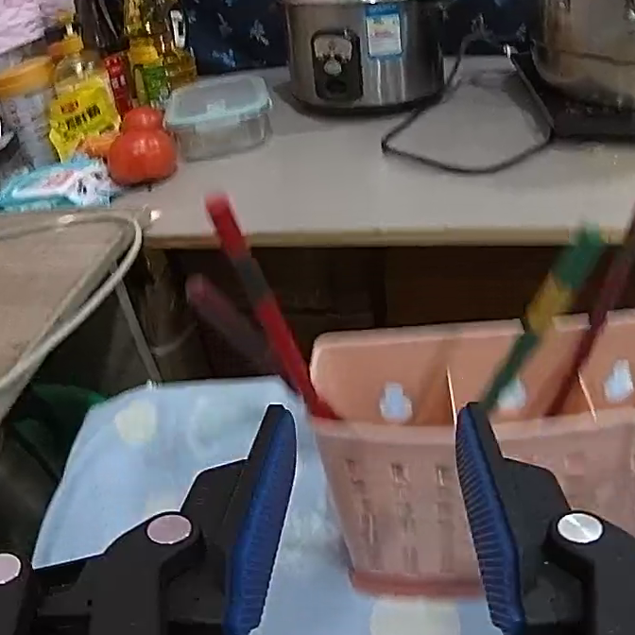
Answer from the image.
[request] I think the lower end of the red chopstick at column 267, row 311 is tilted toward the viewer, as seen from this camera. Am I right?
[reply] no
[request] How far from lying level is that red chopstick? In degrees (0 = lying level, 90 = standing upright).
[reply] 80°
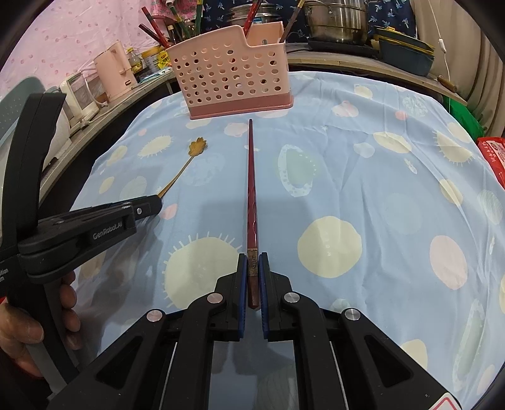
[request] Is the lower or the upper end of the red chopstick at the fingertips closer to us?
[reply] lower
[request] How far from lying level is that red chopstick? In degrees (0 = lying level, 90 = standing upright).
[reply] 4°
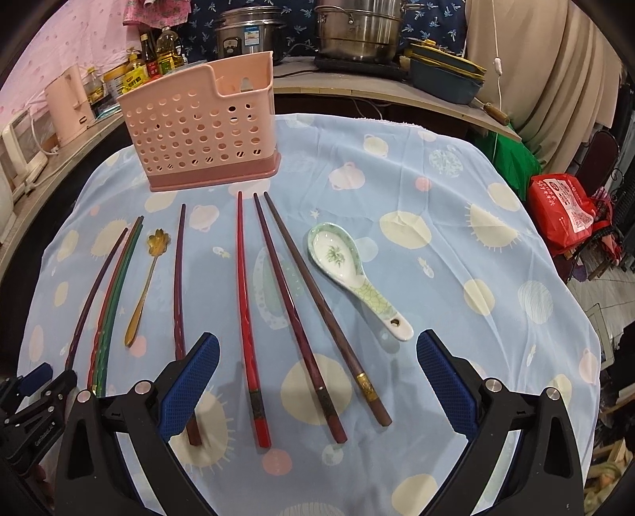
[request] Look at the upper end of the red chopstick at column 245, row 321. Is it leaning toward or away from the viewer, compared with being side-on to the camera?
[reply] away
